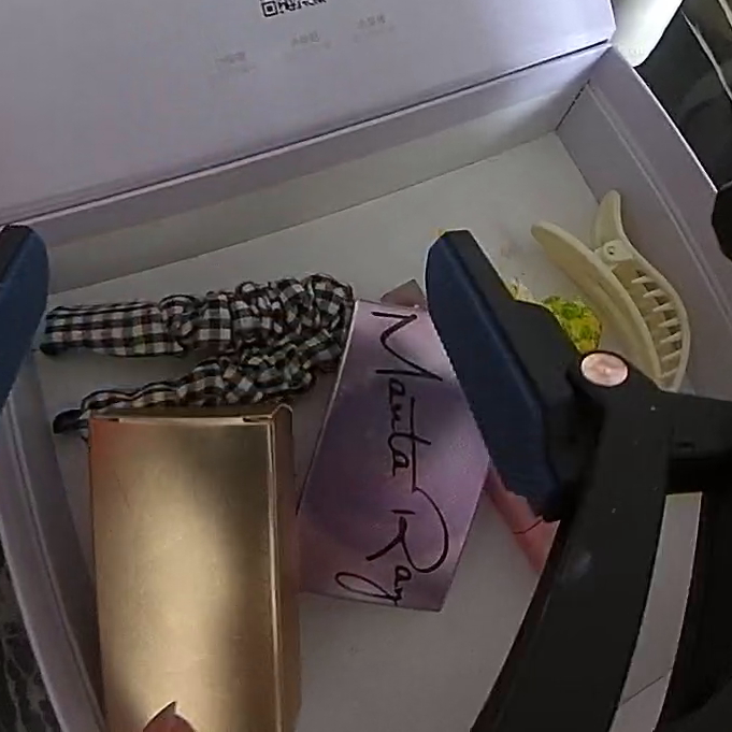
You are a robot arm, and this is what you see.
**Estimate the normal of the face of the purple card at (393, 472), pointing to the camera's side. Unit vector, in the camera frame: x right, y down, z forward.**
x=0.11, y=0.06, z=-0.99

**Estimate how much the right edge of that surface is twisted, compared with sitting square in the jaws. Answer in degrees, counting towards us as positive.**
6

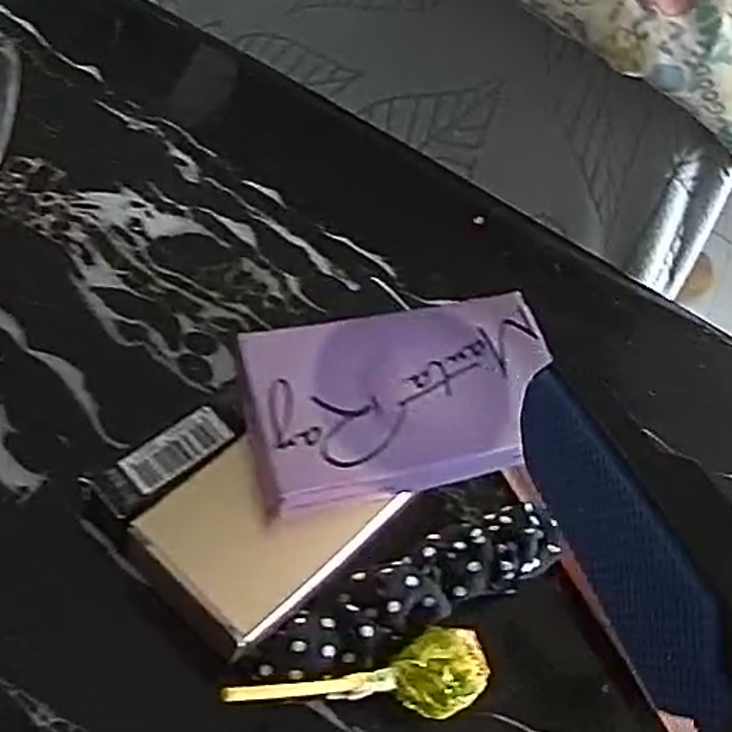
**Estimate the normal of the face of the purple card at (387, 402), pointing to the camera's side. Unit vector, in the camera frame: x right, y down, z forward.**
x=0.23, y=-0.49, z=-0.84

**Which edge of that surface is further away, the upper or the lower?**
the upper edge

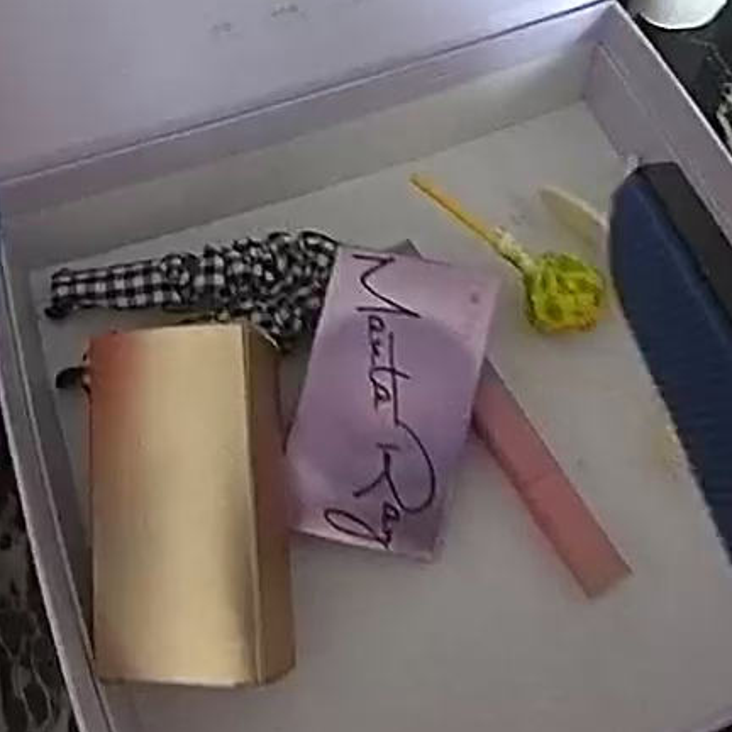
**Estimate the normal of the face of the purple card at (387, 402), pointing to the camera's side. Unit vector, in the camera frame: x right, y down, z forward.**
x=-0.05, y=-0.12, z=-0.99

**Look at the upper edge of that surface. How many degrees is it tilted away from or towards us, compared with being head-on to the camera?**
away from us by 5 degrees

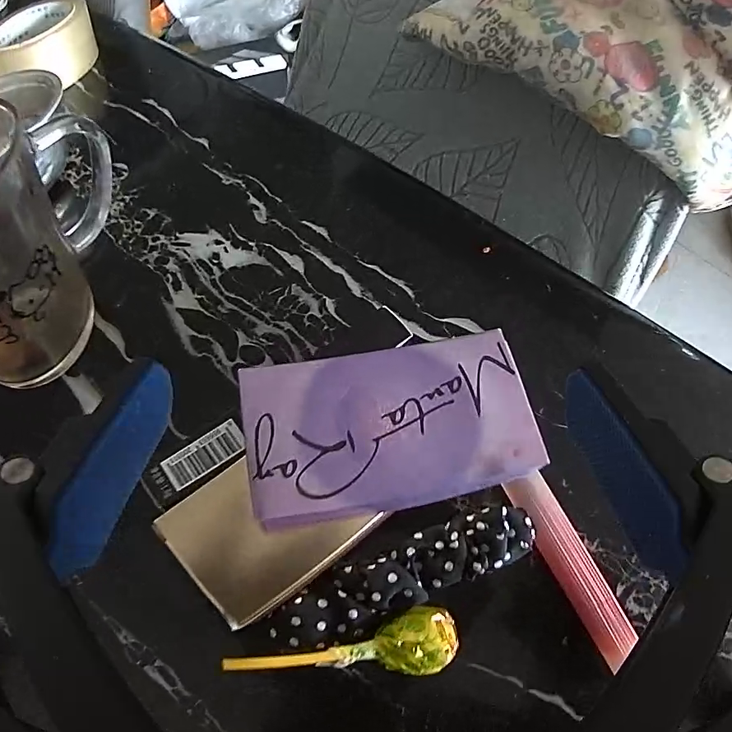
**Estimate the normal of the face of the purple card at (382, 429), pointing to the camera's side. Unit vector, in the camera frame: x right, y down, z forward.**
x=0.06, y=-0.39, z=-0.92

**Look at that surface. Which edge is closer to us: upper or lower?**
the lower edge

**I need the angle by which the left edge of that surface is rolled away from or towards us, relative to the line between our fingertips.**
towards us by 2 degrees

